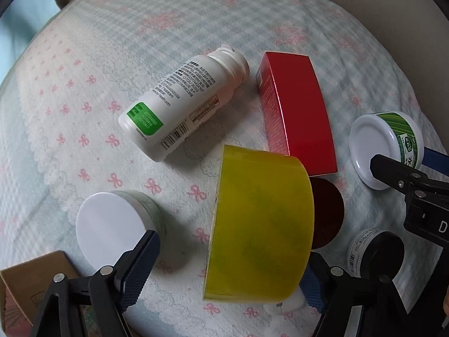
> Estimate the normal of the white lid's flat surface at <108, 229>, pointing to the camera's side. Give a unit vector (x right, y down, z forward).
x=0.06, y=-0.10, z=-0.99
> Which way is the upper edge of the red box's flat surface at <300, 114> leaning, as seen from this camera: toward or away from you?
away from me
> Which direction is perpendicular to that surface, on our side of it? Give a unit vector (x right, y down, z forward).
x=0.05, y=-0.09, z=-0.99
